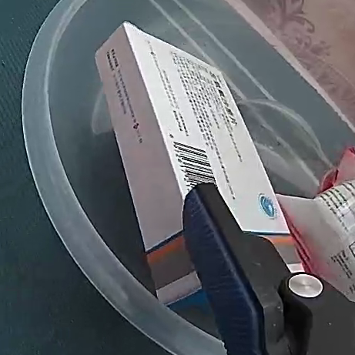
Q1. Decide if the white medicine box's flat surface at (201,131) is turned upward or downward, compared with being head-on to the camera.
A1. upward

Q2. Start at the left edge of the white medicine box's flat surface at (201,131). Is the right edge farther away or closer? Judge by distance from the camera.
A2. farther away

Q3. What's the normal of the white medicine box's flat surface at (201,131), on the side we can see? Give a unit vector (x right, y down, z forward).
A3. [0.61, -0.48, -0.63]

